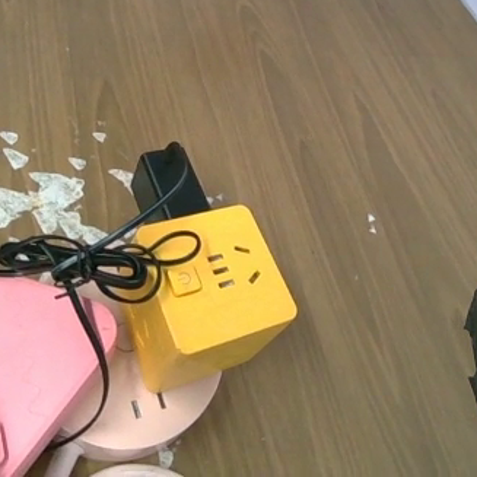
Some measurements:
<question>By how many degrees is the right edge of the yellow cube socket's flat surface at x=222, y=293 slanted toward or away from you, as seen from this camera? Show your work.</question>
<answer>Normal (right, down, forward): x=0.34, y=-0.47, z=-0.81
Result: 21 degrees away from me.</answer>
